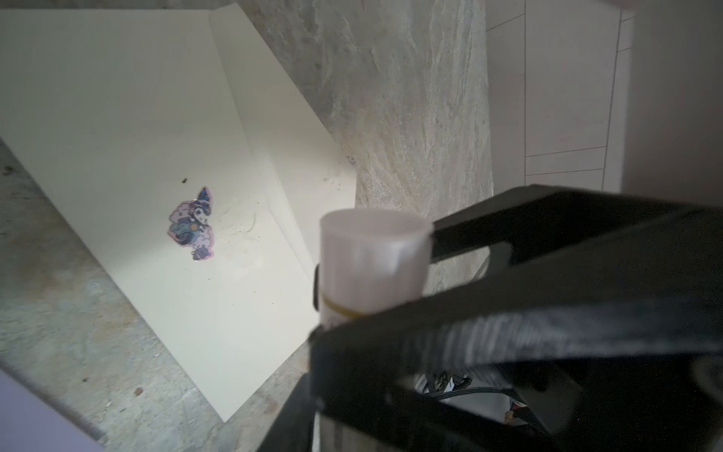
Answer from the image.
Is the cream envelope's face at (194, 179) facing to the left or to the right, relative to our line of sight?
Right
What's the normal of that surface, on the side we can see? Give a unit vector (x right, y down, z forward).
x=0.74, y=0.03, z=-0.67
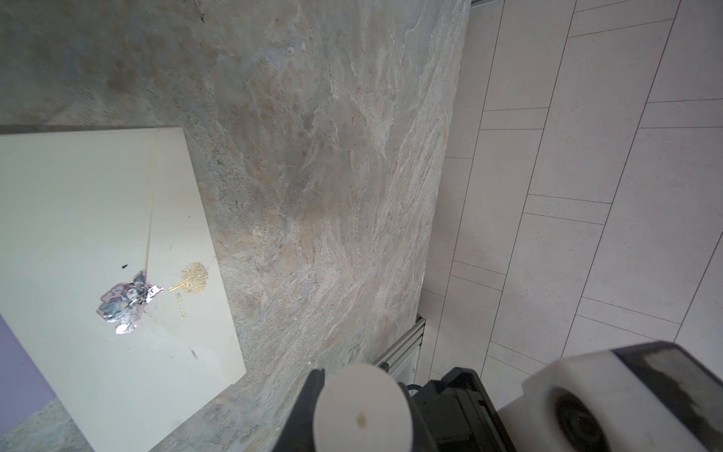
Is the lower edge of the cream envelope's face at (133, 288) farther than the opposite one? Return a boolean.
True
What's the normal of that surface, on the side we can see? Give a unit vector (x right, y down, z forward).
x=0.80, y=0.19, z=-0.57
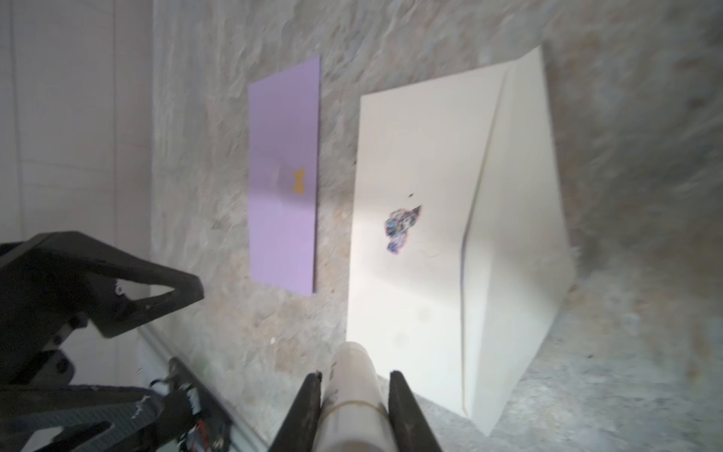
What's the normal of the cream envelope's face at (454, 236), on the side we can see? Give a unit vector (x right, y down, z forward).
x=-0.52, y=-0.01, z=-0.85
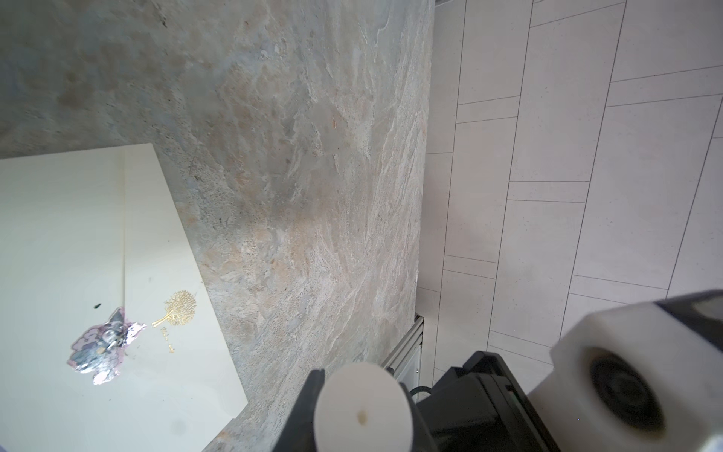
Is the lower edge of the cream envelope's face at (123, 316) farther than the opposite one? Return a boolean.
True
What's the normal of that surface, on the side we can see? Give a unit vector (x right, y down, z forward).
x=0.85, y=0.09, z=-0.52
